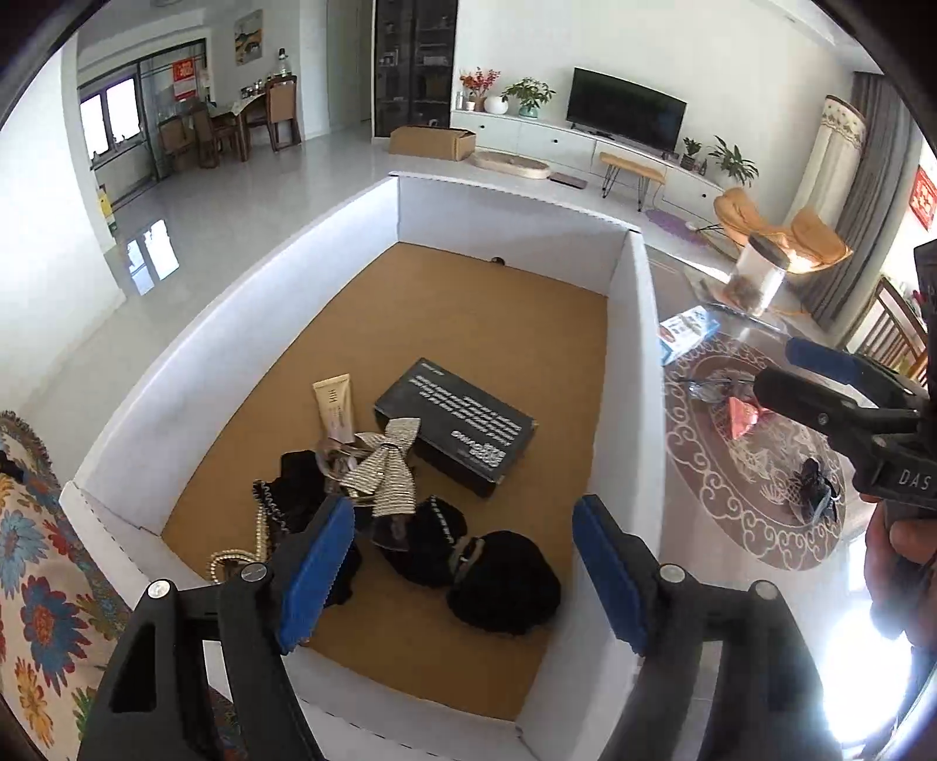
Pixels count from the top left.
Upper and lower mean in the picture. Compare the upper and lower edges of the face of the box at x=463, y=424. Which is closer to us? Lower
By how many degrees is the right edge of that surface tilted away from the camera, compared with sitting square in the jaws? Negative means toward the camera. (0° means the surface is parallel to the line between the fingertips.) 3
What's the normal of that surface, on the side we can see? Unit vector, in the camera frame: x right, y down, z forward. (0.08, -0.64, -0.77)
